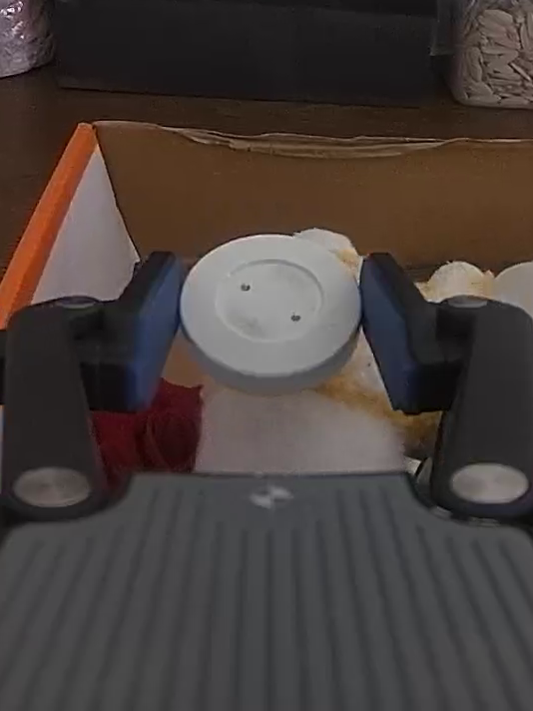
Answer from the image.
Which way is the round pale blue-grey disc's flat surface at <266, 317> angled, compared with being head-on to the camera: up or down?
Up.

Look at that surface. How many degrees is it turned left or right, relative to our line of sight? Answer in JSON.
{"direction": "left", "degrees": 2}

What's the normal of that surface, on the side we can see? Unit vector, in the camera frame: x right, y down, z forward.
x=-0.03, y=-0.38, z=-0.93

